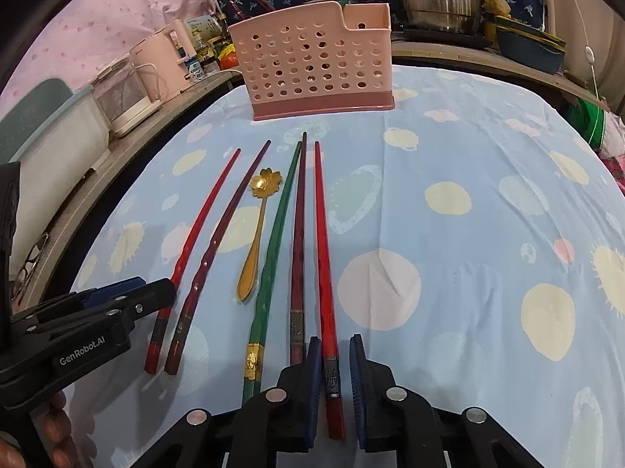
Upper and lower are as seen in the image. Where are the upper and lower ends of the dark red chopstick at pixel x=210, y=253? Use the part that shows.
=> x=270, y=140 and x=169, y=374
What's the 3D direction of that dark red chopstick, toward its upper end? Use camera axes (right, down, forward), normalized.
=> (0.18, -0.77, 0.62)
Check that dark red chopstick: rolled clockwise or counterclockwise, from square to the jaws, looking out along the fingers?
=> Clockwise.
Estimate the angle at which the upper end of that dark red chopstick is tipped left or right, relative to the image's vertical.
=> Right by 23°.
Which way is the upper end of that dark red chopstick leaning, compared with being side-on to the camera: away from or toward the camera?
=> Away from the camera.
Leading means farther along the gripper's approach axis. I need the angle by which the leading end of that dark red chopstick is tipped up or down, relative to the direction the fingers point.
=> Up by 46°.
